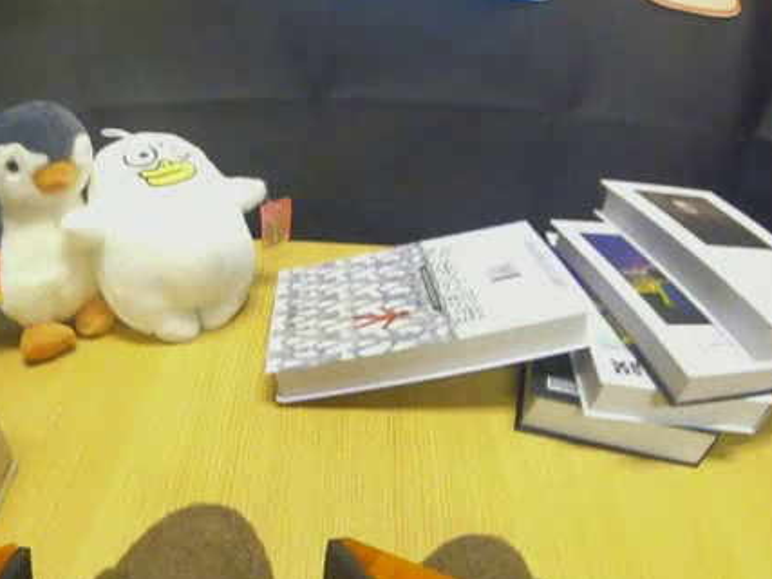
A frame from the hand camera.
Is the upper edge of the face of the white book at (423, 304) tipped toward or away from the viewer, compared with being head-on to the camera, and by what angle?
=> 56 degrees away
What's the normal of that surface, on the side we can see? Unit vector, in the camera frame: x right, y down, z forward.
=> (-0.19, -0.83, -0.52)
